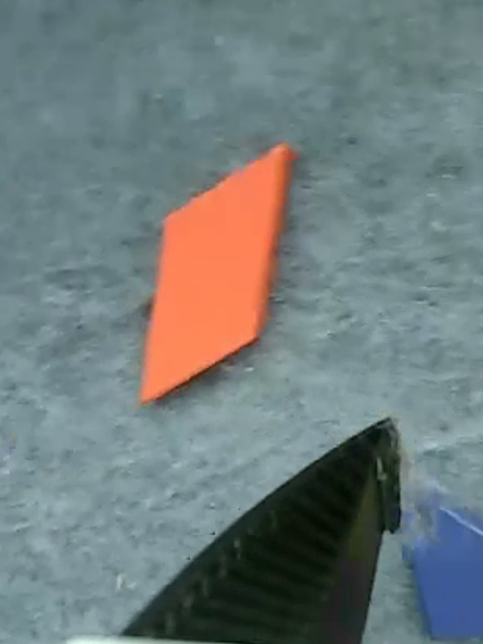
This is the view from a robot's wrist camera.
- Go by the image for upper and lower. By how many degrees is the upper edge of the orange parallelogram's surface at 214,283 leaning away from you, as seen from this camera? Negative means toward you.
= -4
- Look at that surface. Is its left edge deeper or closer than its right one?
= deeper
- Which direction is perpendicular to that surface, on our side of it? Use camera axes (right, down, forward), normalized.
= (-0.32, 0.11, -0.94)
